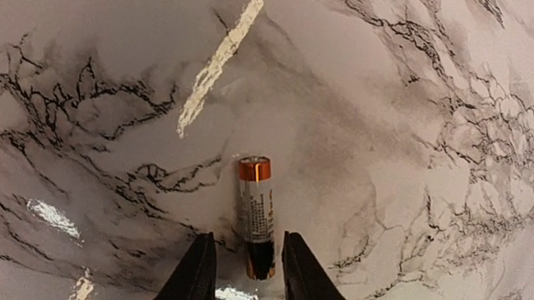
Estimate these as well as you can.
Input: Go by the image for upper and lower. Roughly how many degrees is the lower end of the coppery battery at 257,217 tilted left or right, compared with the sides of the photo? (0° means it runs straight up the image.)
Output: right by 3°
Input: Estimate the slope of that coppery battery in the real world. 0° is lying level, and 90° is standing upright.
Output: 2°
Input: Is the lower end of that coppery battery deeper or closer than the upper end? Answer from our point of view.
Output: deeper
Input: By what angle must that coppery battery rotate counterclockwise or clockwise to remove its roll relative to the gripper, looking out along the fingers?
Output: turn it clockwise by 3°
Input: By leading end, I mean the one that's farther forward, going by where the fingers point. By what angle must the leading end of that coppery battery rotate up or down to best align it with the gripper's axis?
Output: turn it down by 67°
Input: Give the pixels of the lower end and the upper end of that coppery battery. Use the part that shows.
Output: 261,279 and 254,156
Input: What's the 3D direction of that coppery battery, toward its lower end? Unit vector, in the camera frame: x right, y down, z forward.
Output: (0.06, 0.97, 0.22)
